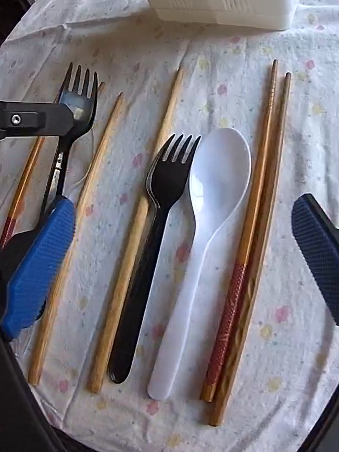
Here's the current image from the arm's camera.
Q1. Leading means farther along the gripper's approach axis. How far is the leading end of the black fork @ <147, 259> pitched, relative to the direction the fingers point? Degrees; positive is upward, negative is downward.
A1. 48

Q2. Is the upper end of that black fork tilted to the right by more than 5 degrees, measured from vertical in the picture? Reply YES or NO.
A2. YES

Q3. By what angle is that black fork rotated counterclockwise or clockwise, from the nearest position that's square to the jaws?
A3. clockwise by 17 degrees

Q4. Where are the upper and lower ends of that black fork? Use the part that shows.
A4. <179, 132> and <116, 382>

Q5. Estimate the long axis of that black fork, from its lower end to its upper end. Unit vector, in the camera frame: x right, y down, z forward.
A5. [0.23, -0.96, 0.13]

